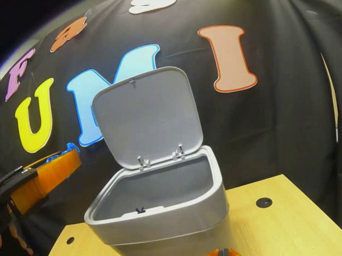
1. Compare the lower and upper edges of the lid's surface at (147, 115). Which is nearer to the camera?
The upper edge.
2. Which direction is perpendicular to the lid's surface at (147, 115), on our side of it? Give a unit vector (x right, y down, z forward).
x=-0.06, y=0.26, z=-0.96
